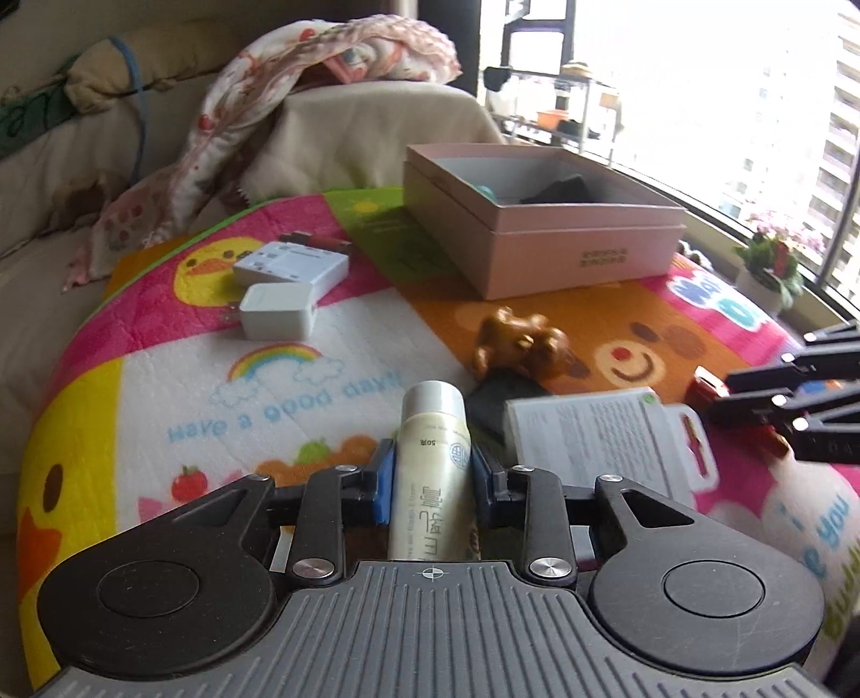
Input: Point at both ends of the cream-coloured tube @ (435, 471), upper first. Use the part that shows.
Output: (435, 380) and (434, 561)
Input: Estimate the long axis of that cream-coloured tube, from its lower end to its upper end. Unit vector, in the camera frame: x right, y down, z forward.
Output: x=0.02, y=-0.63, z=0.77
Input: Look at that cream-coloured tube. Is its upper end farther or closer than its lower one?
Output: Farther.
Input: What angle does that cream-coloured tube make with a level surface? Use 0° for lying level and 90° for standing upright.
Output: 0 deg.
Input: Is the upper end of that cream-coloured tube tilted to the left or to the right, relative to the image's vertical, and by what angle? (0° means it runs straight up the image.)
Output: 1 deg to the right.
